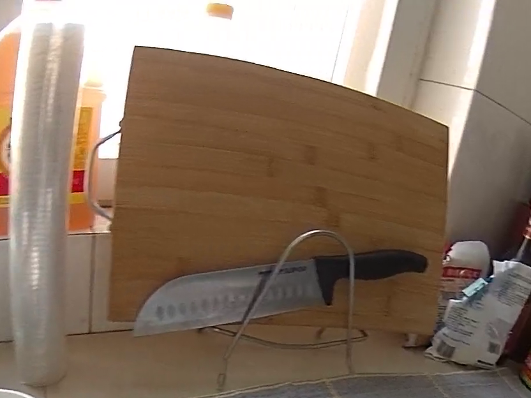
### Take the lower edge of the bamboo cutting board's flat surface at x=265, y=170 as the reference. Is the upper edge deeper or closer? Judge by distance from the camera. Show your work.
Normal (right, down, forward): x=0.40, y=-0.13, z=-0.91
Result: Deeper

